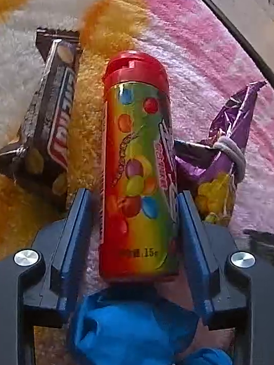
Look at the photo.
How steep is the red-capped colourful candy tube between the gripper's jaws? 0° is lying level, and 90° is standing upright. 7 degrees
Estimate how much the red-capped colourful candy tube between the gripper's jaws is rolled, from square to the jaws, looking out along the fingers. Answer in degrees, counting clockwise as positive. -1
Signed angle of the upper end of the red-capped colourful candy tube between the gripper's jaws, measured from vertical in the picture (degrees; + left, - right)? 1
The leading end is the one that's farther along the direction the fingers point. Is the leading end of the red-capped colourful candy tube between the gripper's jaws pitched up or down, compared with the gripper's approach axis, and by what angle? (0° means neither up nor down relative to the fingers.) up by 50 degrees
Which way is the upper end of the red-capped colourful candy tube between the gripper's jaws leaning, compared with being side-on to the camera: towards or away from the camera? away
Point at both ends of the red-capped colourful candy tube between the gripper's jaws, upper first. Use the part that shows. [136, 51] and [139, 284]
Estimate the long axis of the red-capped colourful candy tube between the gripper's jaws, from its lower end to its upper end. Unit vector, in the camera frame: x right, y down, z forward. x=-0.01, y=-0.97, z=0.23
